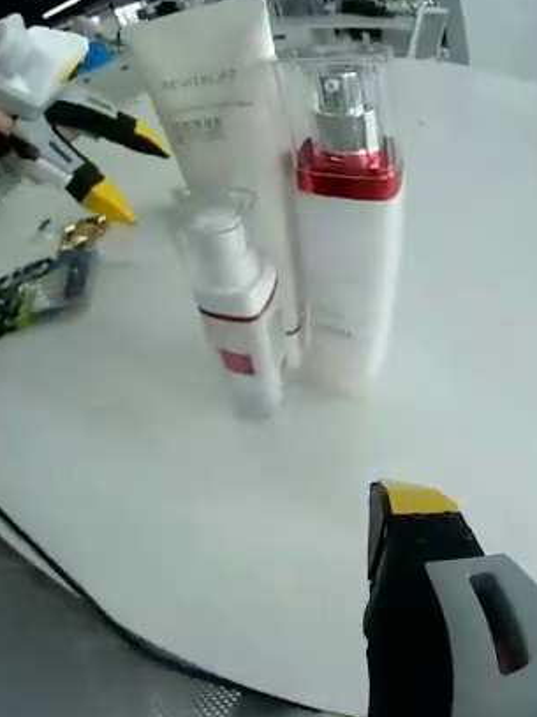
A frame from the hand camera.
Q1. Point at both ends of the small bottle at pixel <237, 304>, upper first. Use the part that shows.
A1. <199, 193> and <270, 416>

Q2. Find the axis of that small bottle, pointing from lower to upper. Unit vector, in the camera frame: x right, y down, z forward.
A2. [-0.17, -0.65, -0.74]

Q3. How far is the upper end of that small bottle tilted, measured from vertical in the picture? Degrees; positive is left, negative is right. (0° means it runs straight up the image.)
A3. 18

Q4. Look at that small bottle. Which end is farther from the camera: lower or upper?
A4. The lower end

